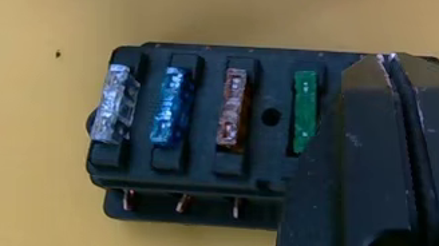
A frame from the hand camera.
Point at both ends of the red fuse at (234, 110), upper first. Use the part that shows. (239, 68) and (230, 152)
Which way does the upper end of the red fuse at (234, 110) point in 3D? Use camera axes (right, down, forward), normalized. [0.09, -0.95, 0.30]
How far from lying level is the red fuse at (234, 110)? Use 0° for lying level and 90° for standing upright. 7 deg
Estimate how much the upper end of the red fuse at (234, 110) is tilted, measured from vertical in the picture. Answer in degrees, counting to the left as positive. -6
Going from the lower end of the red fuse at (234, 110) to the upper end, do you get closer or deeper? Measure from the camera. deeper
